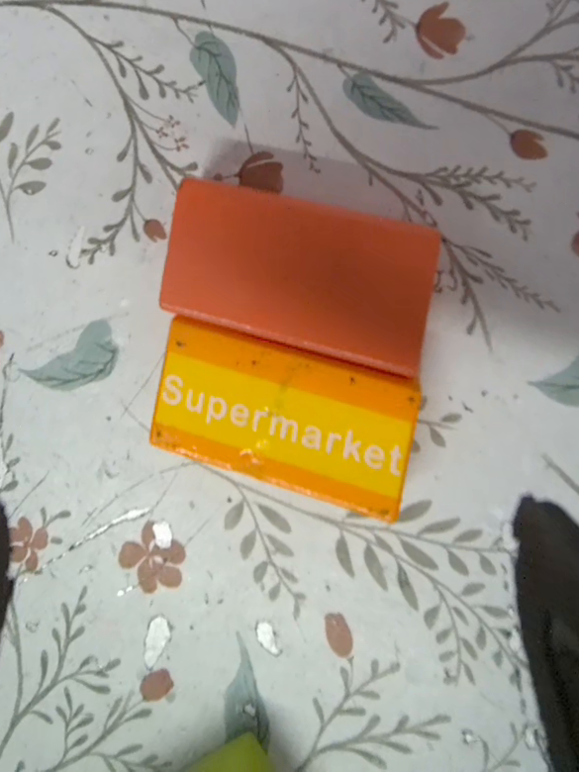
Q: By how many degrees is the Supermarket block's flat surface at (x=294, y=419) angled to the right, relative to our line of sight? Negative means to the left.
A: -11
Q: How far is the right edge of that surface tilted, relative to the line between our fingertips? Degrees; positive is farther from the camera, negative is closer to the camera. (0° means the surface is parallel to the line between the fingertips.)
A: -13
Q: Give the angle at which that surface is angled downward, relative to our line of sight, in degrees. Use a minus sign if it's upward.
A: 18
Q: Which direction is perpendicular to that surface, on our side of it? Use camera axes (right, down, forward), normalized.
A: [-0.18, 0.26, -0.95]
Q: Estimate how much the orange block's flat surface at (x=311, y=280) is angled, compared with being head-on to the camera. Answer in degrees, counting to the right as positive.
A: -9
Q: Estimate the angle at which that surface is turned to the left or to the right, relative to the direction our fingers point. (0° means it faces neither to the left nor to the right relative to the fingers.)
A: 16° left
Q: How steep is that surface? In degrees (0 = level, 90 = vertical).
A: 1°
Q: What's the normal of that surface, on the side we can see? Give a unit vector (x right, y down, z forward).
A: [-0.19, 0.25, -0.95]
